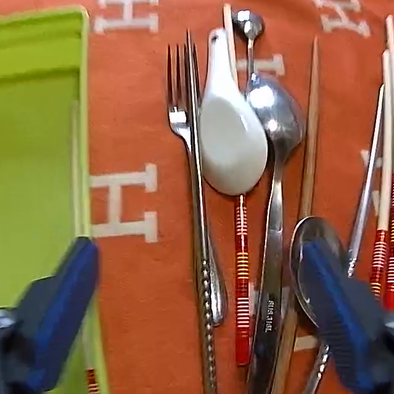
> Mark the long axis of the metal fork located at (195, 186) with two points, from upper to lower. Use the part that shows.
(166, 47) and (225, 324)
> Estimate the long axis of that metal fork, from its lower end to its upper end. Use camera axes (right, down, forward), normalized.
(-0.20, -0.92, 0.33)
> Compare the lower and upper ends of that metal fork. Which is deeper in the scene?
The upper end
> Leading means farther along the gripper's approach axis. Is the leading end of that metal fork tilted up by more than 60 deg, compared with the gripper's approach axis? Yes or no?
No
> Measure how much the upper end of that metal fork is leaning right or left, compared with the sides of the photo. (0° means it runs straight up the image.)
Left by 12 deg
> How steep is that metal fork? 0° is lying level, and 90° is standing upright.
0 deg
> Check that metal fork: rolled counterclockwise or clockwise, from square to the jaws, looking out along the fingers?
Counterclockwise
